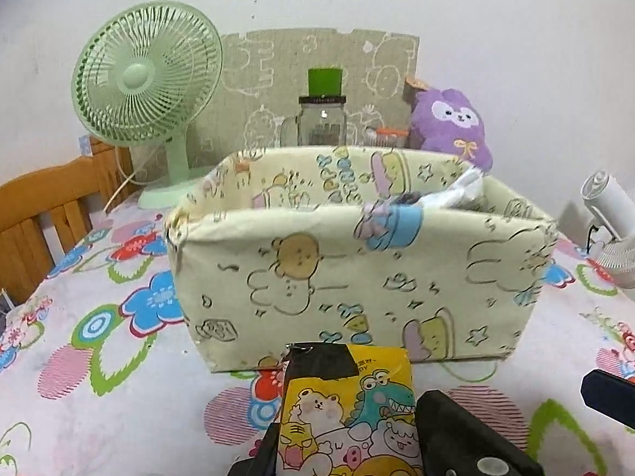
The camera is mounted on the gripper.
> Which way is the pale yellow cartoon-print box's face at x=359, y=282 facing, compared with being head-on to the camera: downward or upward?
Down
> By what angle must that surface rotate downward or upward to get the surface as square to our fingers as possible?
Turn it 30 deg up
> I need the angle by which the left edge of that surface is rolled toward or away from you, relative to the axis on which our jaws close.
7 deg toward
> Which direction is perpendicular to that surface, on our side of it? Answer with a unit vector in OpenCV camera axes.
[0.05, 0.45, -0.89]
